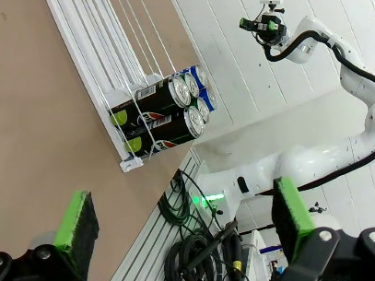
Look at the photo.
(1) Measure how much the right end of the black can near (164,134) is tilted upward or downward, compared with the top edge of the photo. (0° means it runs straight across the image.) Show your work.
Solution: Ends: right (202,119); left (125,148)
Result: 20° upward
